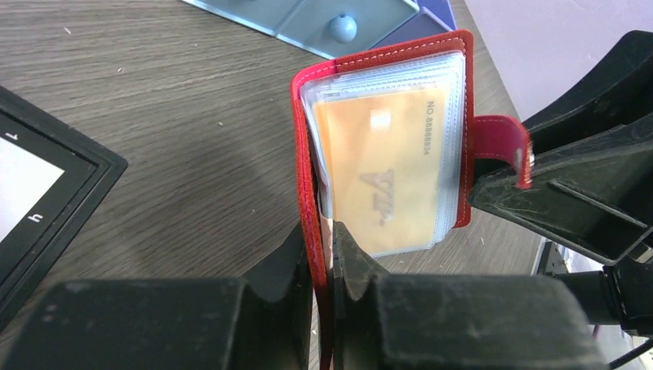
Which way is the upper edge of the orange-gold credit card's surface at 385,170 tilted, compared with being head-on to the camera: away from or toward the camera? Toward
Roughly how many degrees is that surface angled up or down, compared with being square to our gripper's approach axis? Up by 20°
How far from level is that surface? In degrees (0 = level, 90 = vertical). 55°
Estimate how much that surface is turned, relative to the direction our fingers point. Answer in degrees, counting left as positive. -10
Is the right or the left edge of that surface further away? Right
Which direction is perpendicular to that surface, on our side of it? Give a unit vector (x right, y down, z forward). x=0.17, y=0.49, z=-0.85
